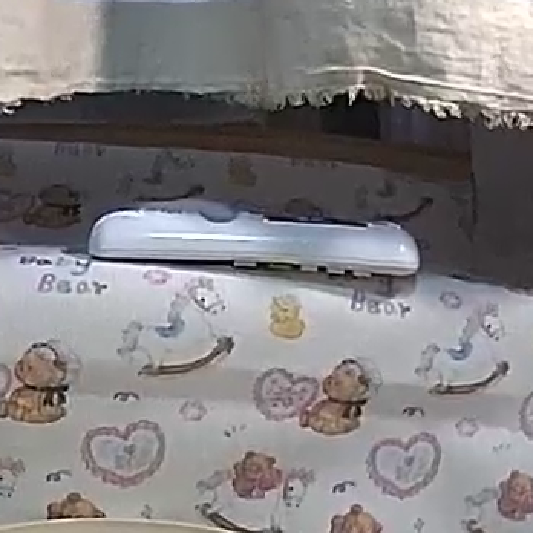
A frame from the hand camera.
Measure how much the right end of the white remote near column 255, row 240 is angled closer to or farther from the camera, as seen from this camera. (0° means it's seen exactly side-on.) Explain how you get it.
Ends: right column 419, row 257; left column 89, row 231
Axis, left to right (right, down, forward): [1.00, 0.07, 0.03]
Result: Farther from the camera by 1 degree.
